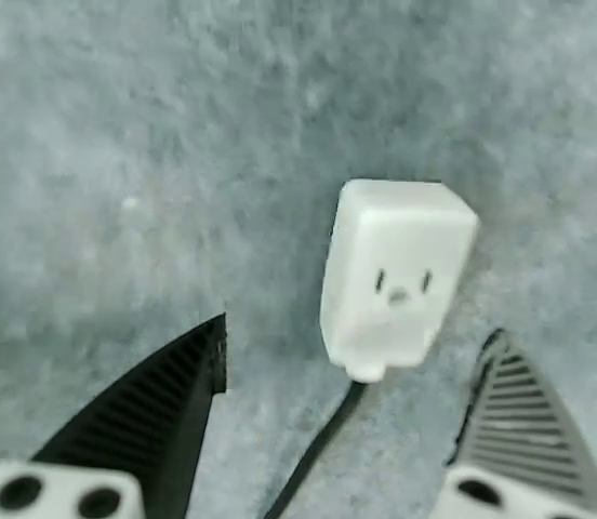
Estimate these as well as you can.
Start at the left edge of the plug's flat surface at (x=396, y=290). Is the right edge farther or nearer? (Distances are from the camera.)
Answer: farther
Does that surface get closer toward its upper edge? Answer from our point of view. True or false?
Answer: true
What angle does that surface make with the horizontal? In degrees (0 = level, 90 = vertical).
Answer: 2°
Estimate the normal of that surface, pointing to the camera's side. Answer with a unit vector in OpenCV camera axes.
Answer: [0.12, 0.48, -0.87]
